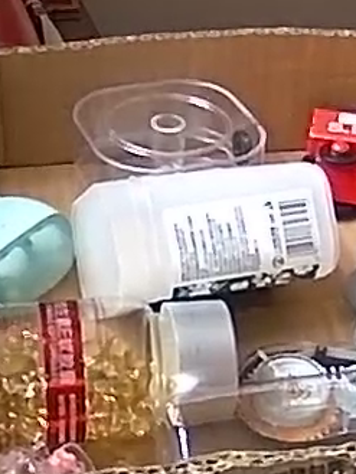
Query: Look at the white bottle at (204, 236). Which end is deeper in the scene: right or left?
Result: the right end
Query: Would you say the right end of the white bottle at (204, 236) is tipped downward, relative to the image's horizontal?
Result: no
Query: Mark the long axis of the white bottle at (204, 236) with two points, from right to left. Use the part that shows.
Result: (335, 217) and (73, 256)
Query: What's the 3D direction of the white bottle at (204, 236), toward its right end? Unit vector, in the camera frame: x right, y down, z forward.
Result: (0.95, -0.15, 0.28)
